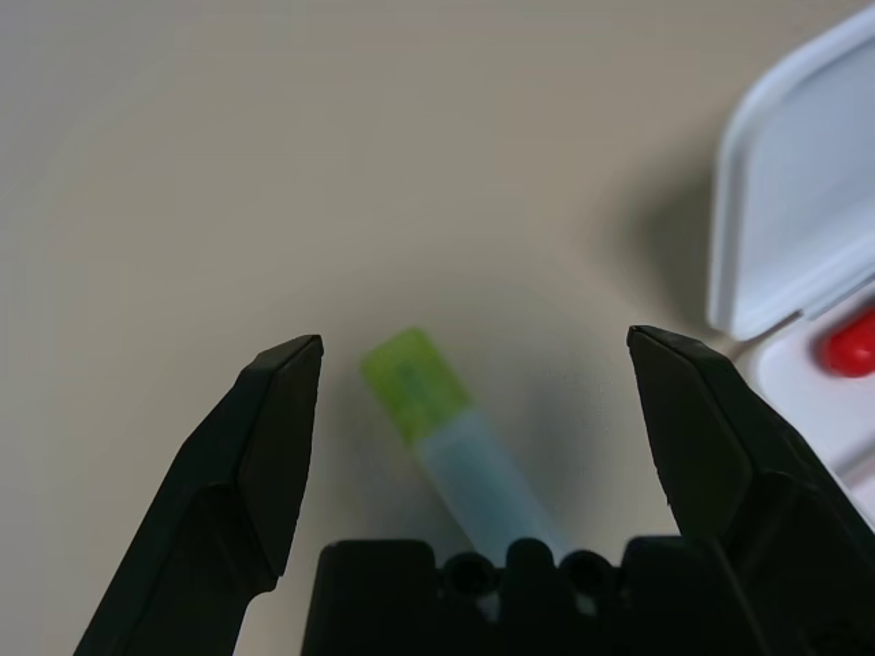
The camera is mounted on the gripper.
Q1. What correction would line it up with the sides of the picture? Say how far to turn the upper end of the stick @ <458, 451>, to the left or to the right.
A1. turn it 35 degrees right

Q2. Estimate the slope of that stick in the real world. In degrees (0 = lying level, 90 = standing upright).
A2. 1 degree

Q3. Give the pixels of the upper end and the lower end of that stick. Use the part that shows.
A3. <383, 342> and <541, 569>

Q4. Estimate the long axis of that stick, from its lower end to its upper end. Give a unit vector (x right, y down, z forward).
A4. x=-0.57, y=-0.76, z=0.31

